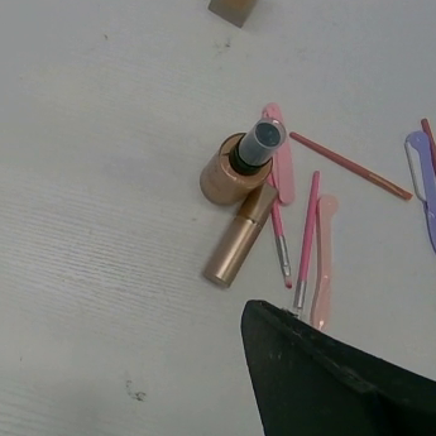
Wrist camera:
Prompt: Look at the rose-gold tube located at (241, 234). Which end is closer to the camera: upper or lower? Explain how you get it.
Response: Ends: upper (269, 185); lower (213, 283)
Axis, lower to upper (right, down, forward): (0.47, -0.83, 0.29)
Result: The lower end.

